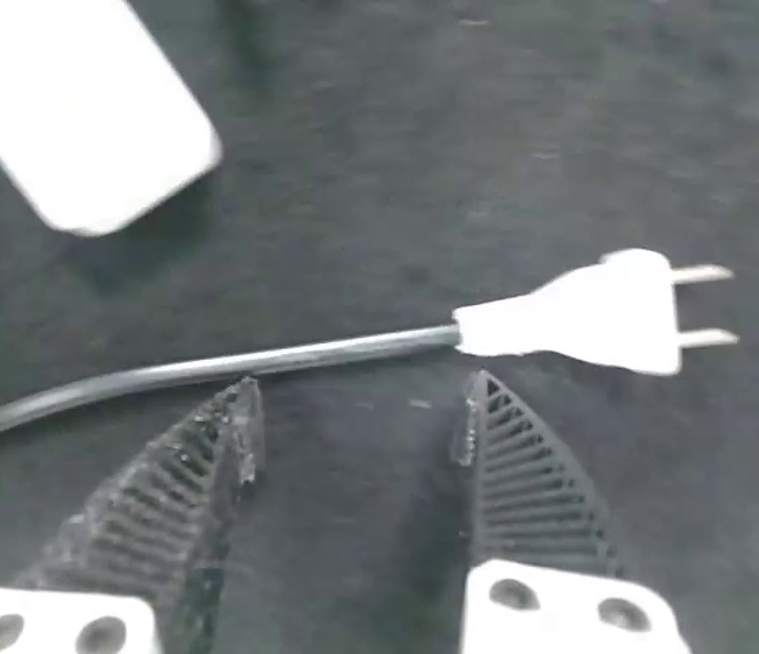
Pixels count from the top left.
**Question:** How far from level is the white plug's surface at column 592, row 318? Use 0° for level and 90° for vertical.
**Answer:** 3 degrees

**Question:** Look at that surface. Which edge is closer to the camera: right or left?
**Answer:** left

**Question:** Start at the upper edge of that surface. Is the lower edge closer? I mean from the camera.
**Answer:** no

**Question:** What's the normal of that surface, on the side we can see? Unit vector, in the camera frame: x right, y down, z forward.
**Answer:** x=0.12, y=0.16, z=-0.98

